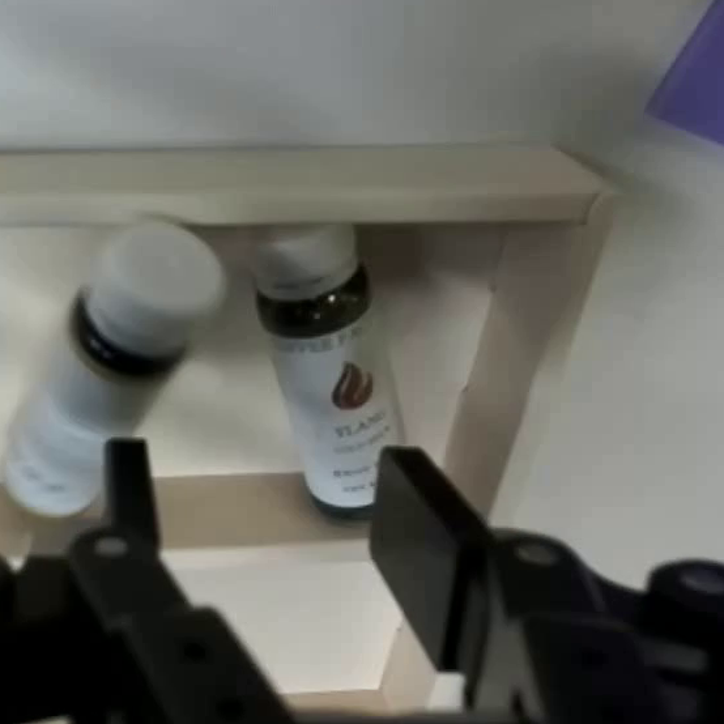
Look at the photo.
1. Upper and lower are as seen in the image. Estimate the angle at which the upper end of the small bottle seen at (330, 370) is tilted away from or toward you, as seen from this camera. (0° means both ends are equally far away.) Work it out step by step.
Ends: upper (307, 221); lower (354, 520)
Axis, lower to upper (right, down, forward): x=-0.11, y=-0.83, z=-0.55
Result: toward me by 34 degrees
